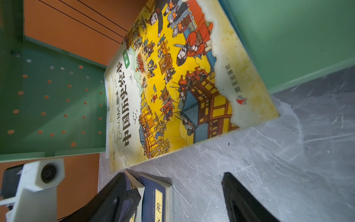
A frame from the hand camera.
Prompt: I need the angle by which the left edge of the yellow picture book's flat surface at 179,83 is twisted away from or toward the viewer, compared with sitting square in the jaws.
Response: Away by 43 deg

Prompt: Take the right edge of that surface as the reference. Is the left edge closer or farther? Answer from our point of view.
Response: Farther

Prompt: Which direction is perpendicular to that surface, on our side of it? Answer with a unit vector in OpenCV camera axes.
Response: [-0.67, -0.06, -0.74]

